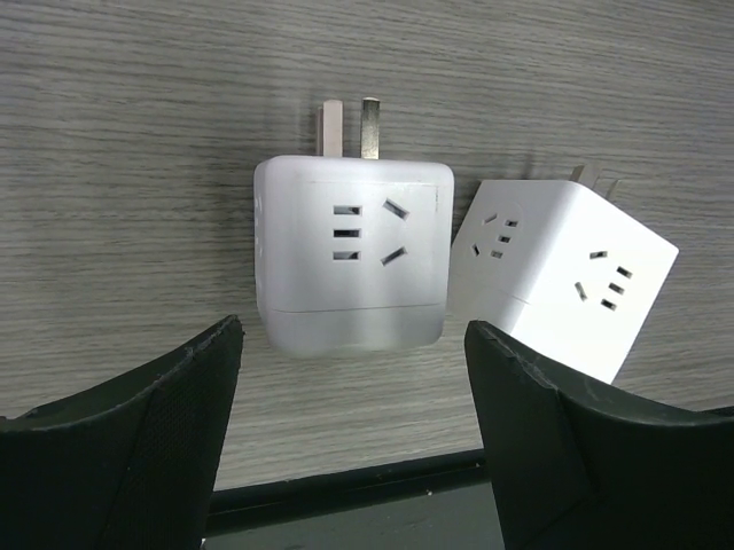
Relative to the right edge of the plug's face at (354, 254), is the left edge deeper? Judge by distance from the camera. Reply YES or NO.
NO
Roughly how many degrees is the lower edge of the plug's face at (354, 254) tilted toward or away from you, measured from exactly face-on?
7° away
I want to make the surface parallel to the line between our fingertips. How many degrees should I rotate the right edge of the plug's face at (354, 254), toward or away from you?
turn it 17° toward me
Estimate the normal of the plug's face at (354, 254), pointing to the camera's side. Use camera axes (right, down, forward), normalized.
(0.31, 0.16, -0.94)
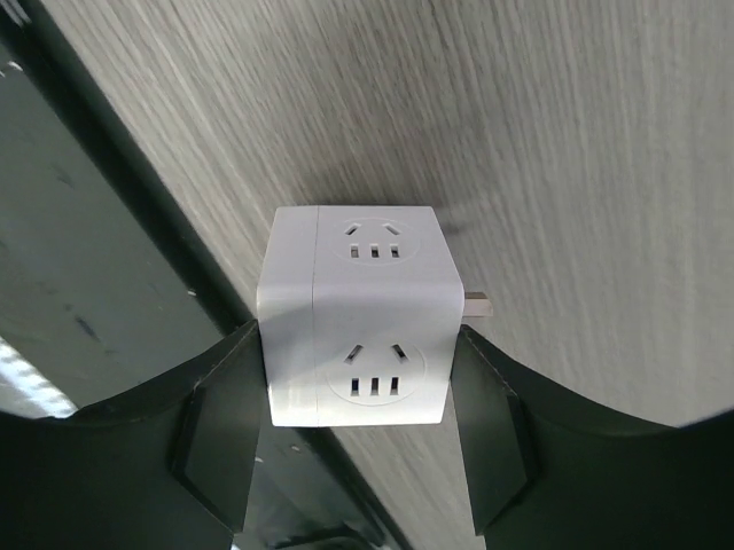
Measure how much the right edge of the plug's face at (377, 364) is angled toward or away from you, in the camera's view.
7° away
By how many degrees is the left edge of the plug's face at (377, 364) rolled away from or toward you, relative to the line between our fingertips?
4° toward
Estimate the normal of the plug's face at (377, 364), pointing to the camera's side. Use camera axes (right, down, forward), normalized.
(0.07, 0.51, -0.86)
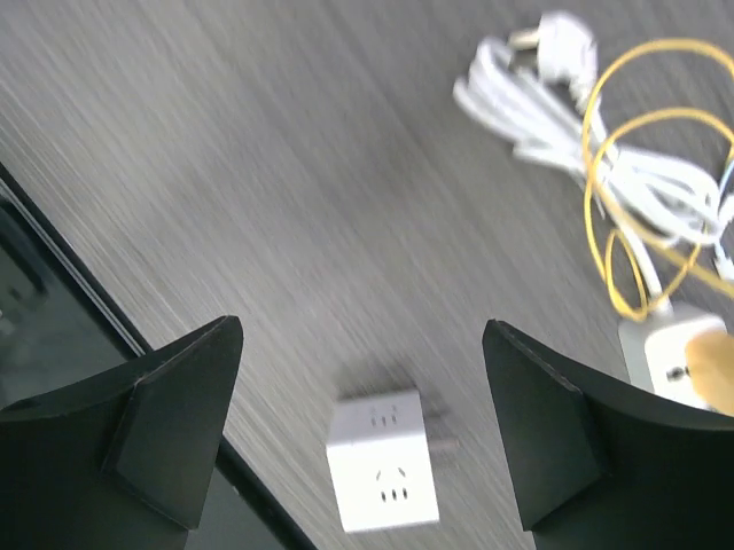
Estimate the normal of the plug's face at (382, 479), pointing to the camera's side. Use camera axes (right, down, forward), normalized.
(0.00, 0.22, -0.98)
